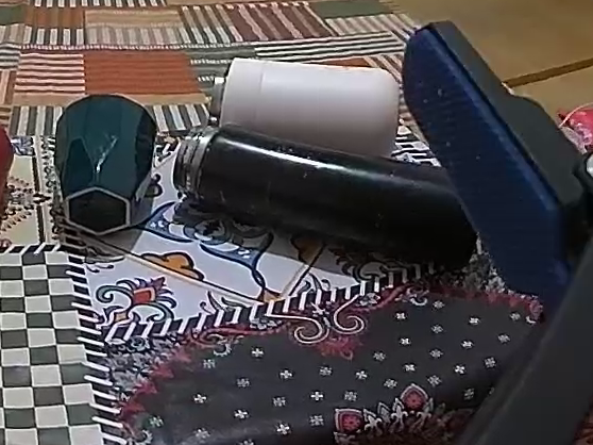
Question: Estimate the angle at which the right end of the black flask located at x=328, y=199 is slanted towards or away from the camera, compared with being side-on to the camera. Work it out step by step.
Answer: Ends: right x=480, y=232; left x=177, y=155
Axis, left to right (right, down, forward): [0.94, 0.31, -0.16]
Result: Towards the camera by 7 degrees

